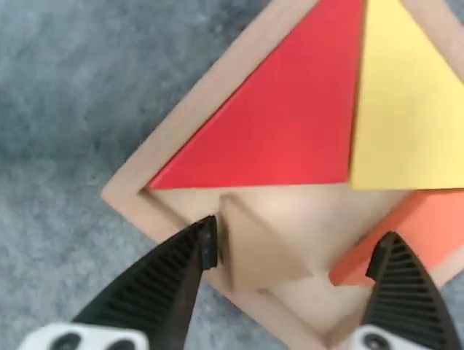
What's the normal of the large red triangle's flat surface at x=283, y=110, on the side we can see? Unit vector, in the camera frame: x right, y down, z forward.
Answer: (0.03, 0.30, -0.95)
